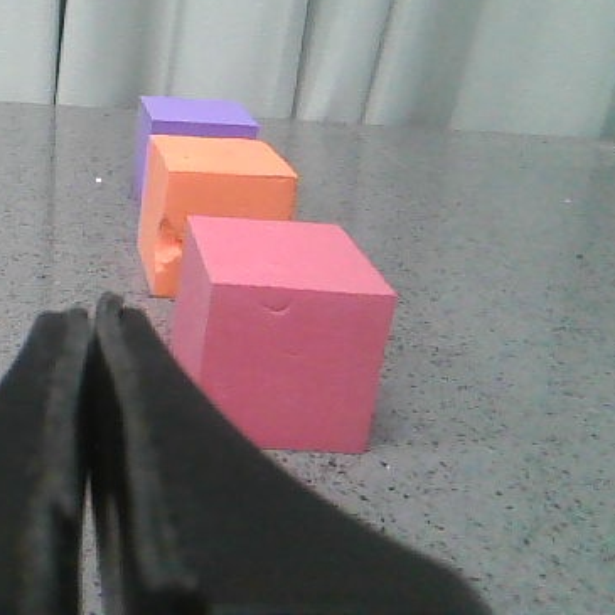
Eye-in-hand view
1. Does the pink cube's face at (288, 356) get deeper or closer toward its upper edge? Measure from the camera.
closer
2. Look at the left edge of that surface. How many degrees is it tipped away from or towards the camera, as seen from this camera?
towards the camera by 13°
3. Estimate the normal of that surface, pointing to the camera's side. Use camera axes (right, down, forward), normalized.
(0.22, 0.46, -0.86)
